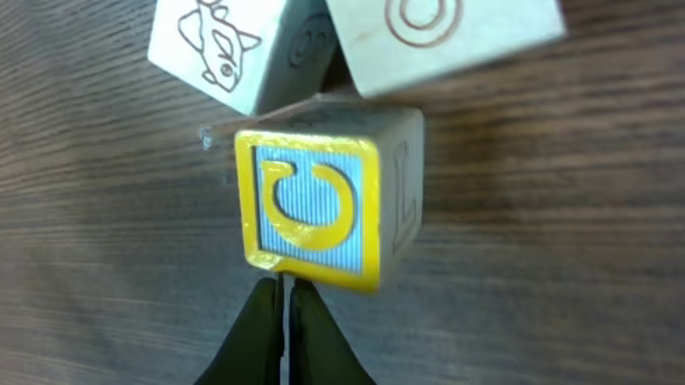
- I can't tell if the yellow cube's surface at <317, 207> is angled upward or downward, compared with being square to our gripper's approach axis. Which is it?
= up
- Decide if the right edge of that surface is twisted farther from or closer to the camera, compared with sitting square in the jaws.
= closer
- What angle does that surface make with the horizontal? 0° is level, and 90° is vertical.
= 1 deg
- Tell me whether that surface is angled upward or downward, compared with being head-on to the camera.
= down
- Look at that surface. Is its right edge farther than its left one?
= no
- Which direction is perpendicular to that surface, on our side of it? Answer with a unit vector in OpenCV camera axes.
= x=-0.38, y=0.36, z=-0.85
